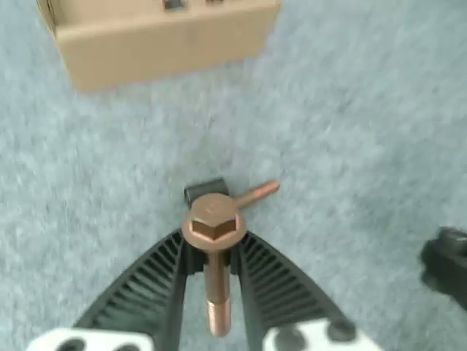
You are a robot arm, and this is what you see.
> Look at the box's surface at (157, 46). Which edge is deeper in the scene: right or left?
right
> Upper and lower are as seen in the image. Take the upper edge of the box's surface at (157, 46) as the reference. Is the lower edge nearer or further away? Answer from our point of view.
further away
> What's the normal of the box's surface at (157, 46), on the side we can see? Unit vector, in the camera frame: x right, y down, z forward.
[0.36, 0.89, -0.28]
